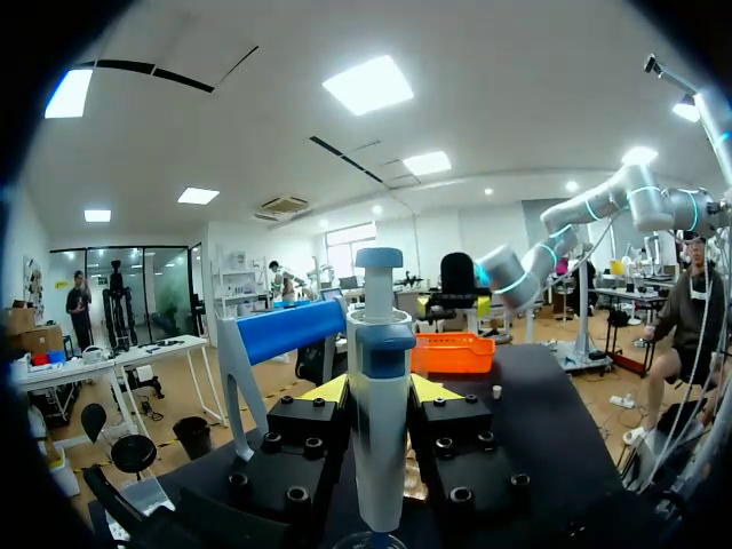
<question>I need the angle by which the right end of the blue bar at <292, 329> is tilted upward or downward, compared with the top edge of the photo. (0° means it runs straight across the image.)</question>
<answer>16 degrees up.</answer>
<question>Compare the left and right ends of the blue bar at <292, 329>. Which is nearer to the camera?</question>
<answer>Left.</answer>
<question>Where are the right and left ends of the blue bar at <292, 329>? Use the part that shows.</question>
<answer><343, 314> and <242, 343></answer>
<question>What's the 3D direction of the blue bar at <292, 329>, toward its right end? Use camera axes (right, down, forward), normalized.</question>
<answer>(0.47, -0.02, 0.88)</answer>
